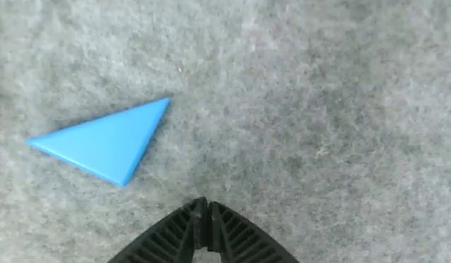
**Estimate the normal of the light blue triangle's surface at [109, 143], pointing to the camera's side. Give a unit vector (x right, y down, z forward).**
x=0.10, y=0.01, z=-0.99

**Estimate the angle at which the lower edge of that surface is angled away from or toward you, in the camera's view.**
away by 3°

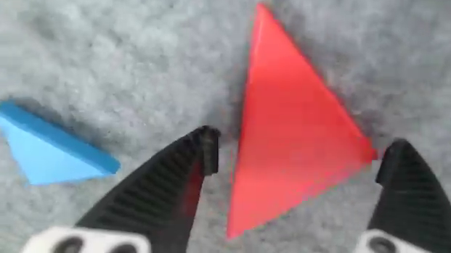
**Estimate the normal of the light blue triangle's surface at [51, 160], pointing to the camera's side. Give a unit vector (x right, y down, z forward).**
x=-0.03, y=0.53, z=-0.85

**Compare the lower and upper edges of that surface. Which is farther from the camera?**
lower

